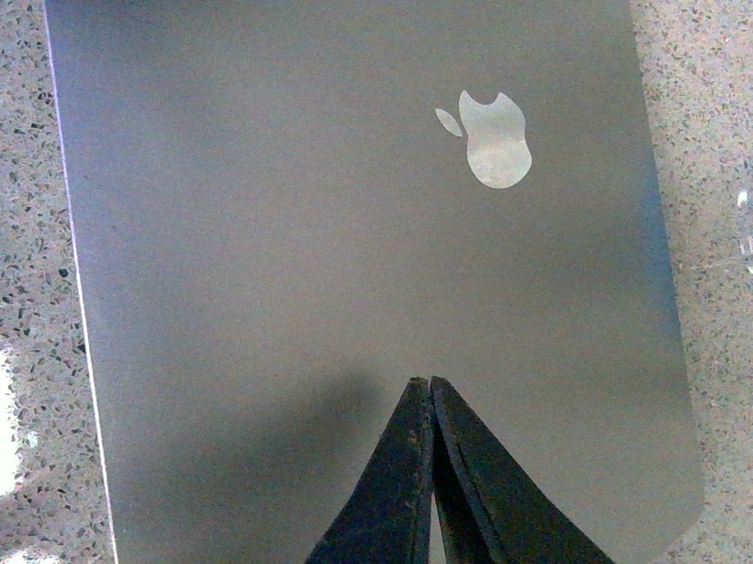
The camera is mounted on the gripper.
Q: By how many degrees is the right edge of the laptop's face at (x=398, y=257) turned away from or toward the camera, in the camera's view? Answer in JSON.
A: {"direction": "away", "degrees": 35}
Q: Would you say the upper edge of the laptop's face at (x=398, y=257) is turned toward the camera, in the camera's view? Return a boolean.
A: False
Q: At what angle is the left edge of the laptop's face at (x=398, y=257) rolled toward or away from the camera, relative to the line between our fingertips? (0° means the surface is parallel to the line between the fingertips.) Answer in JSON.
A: {"direction": "toward", "degrees": 32}
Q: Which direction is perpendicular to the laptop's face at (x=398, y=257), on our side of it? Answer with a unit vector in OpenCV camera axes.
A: (0.53, -0.15, -0.84)
